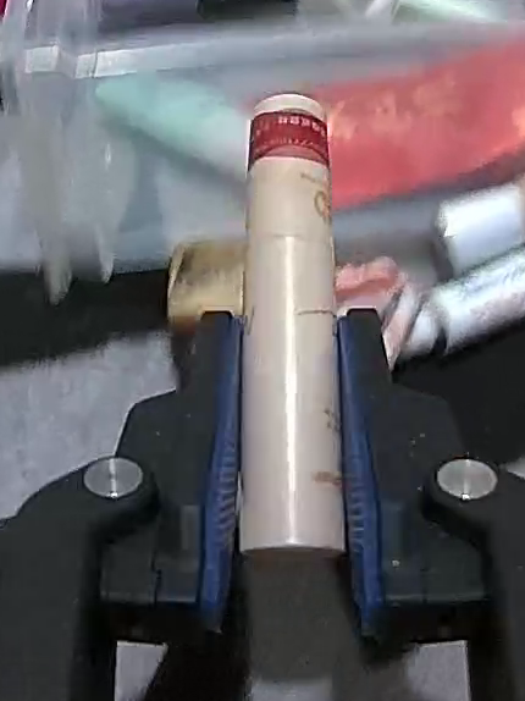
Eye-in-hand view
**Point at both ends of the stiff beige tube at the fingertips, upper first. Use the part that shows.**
(289,94) and (293,559)

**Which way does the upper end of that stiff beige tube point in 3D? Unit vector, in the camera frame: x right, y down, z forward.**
x=0.02, y=-0.87, z=0.50

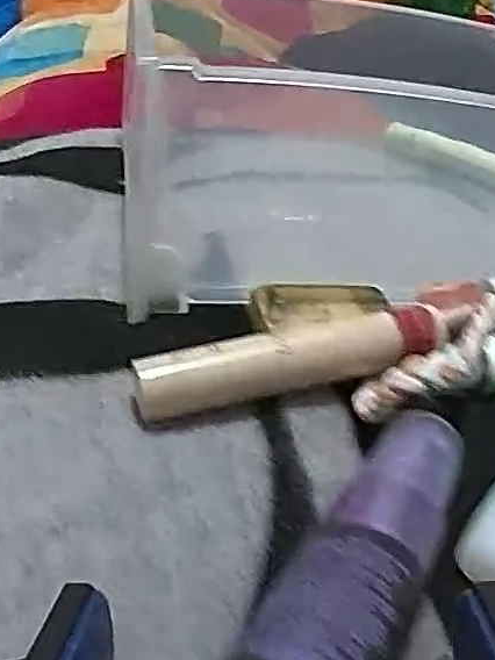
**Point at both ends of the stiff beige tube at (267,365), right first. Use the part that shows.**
(402,338) and (133,394)

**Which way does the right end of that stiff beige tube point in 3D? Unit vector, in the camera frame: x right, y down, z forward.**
x=0.94, y=-0.18, z=0.29

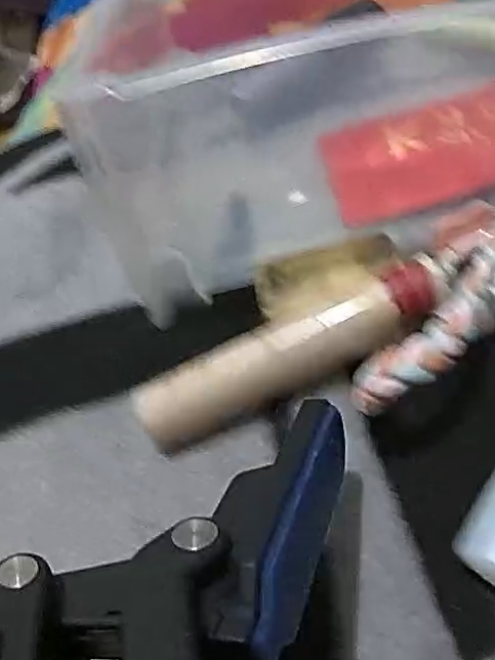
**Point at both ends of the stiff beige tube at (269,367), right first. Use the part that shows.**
(397,306) and (142,428)

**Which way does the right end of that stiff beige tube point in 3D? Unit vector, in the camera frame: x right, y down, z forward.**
x=0.90, y=-0.42, z=-0.05

